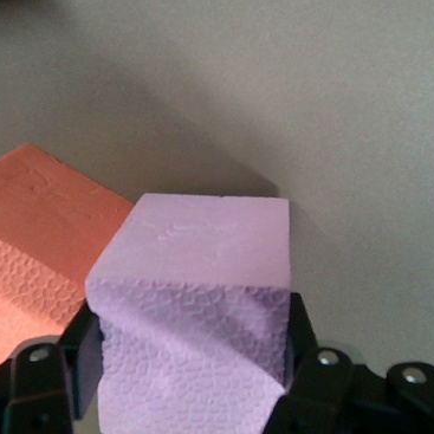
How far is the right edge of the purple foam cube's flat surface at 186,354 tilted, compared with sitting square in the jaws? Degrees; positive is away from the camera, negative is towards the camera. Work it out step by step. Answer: Normal (right, down, forward): x=-0.11, y=0.41, z=-0.90
Line between the fingertips: x=1.00, y=-0.02, z=-0.02
Result: -6
